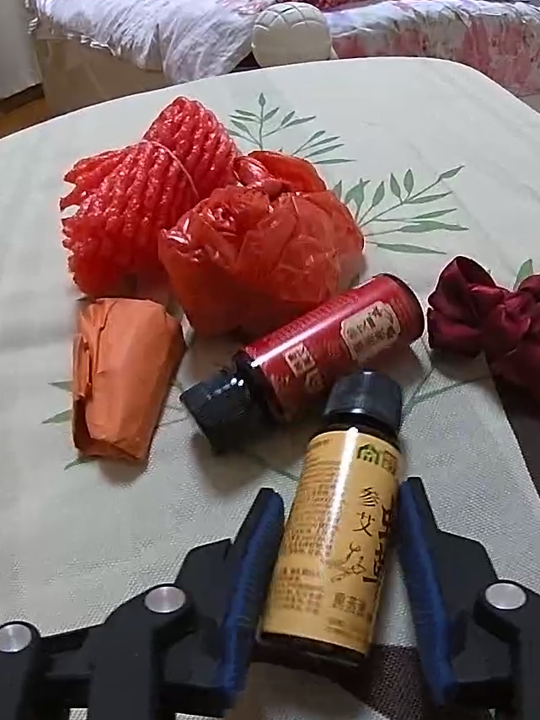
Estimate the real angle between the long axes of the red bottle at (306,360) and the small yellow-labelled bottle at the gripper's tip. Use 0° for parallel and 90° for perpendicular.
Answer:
42 degrees
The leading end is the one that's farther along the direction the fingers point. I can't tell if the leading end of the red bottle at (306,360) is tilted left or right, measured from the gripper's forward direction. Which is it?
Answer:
right
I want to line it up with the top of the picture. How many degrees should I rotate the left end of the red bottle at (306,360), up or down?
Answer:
turn it 35 degrees up
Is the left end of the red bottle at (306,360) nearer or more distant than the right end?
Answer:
nearer
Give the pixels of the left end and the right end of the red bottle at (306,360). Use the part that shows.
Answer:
(202,433) and (411,288)
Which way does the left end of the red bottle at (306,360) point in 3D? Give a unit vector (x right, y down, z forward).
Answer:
(-0.81, 0.55, -0.21)
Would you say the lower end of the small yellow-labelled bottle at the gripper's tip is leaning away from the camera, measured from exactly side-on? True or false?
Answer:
false
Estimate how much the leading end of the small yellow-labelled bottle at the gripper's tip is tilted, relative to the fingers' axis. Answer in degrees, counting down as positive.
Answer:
-37
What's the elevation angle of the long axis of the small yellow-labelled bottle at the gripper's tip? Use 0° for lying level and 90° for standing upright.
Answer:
1 degree
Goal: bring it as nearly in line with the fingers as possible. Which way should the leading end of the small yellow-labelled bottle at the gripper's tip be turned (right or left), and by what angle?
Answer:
turn it 13 degrees left
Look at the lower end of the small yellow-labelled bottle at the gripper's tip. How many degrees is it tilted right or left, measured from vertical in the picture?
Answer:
10 degrees left
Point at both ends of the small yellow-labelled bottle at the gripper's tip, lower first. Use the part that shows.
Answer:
(313,656) and (366,370)
